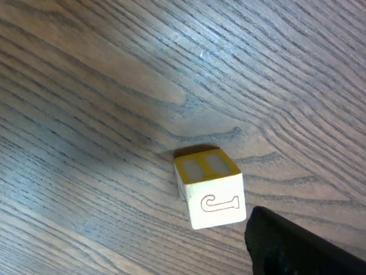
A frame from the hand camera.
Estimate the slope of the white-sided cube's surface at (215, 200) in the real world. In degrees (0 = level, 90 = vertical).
1°

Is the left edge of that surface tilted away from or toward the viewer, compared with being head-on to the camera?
Toward

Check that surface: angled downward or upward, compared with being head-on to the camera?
Down

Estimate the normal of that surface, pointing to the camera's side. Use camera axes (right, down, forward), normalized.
x=0.22, y=0.37, z=-0.90

